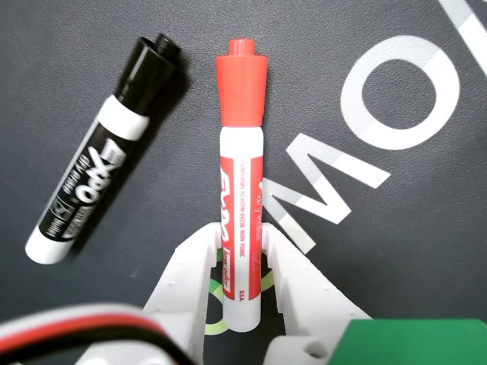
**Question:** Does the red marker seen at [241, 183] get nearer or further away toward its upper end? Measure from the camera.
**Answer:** Nearer.

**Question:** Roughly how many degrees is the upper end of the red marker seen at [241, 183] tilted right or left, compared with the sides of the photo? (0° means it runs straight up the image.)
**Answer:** Left by 1 deg.

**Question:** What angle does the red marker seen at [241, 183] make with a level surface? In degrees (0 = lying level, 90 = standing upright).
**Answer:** 0 deg.

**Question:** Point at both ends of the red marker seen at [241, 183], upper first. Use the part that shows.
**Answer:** [239, 39] and [243, 331]

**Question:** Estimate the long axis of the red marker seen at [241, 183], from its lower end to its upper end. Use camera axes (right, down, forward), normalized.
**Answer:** [-0.01, -0.96, -0.29]

